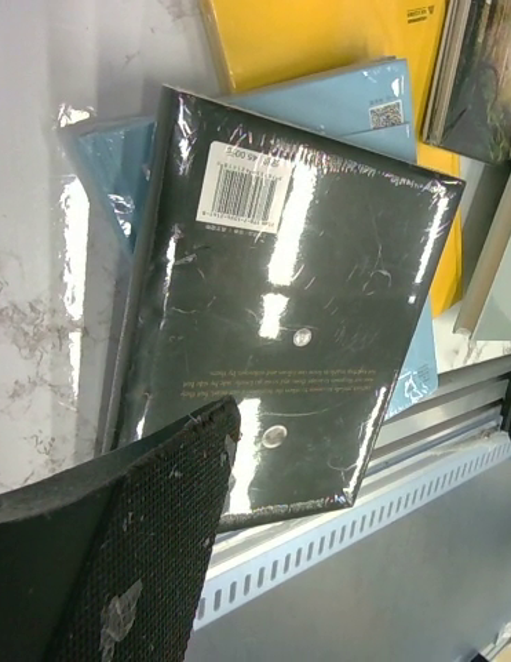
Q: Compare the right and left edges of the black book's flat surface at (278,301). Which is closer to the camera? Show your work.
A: Normal (right, down, forward): x=0.38, y=0.43, z=-0.82
Result: Left.
